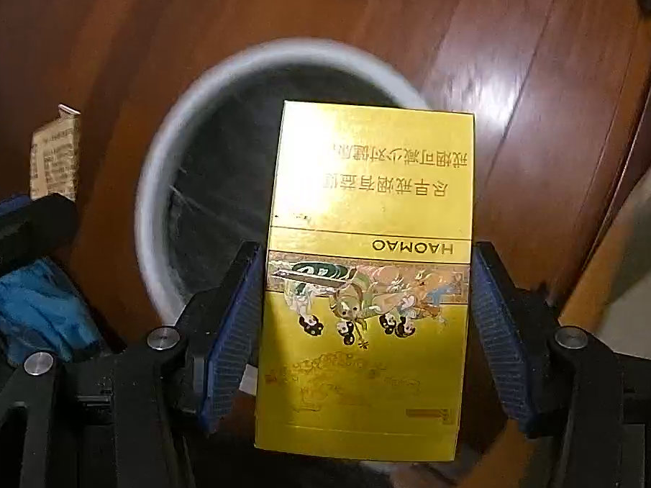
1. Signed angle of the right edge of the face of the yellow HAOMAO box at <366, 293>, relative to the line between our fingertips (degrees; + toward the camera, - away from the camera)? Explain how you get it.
Normal (right, down, forward): [-0.10, -0.06, -0.99]
Line between the fingertips: [1.00, 0.01, -0.08]
Result: 1
